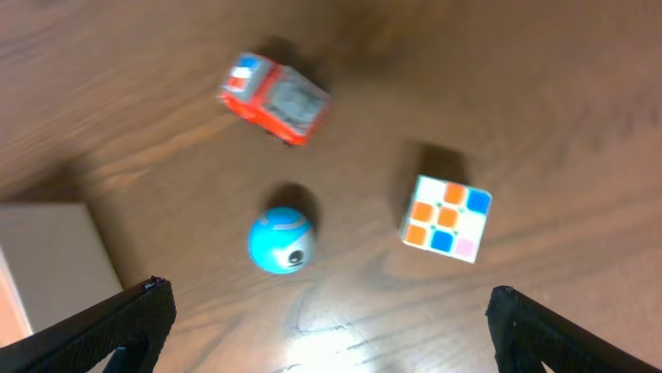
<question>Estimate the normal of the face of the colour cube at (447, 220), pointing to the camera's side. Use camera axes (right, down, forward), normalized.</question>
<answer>x=-0.16, y=-0.03, z=-0.99</answer>
